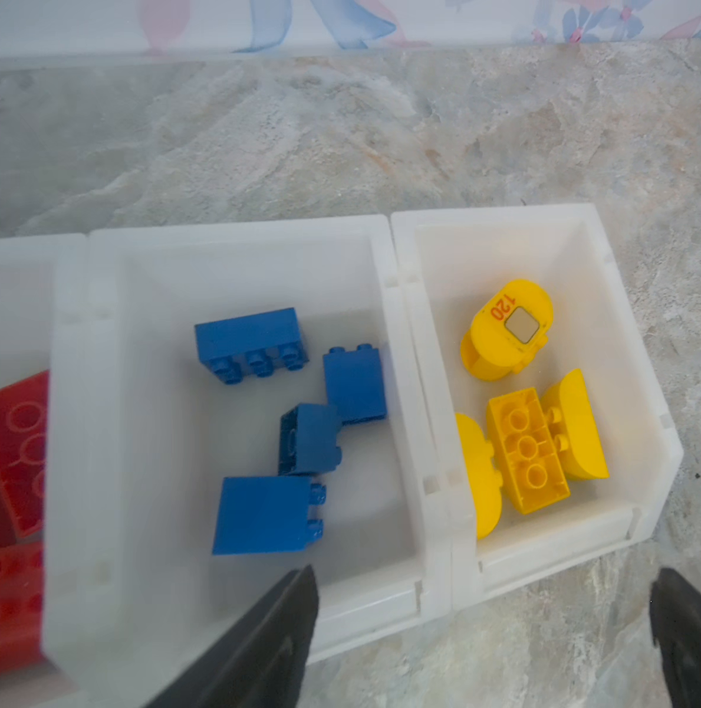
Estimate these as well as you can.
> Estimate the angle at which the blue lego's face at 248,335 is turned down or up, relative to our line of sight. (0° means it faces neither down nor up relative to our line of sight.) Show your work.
Normal (right, down, forward): (-0.05, -0.36, -0.93)
Result: Up by 24 degrees
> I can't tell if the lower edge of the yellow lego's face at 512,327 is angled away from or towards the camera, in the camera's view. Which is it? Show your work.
Normal (right, down, forward): (-0.04, -0.32, -0.95)
Result: Towards
